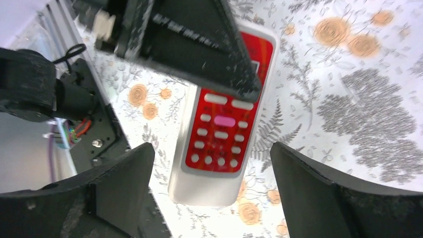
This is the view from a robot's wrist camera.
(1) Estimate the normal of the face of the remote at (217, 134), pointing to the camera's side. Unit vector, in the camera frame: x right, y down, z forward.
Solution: (0.24, 0.26, -0.93)
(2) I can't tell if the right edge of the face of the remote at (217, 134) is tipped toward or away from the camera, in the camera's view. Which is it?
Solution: Away.
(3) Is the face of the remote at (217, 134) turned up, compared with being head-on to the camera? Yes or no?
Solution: No.
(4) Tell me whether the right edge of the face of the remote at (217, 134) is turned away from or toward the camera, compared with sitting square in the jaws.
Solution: Away.
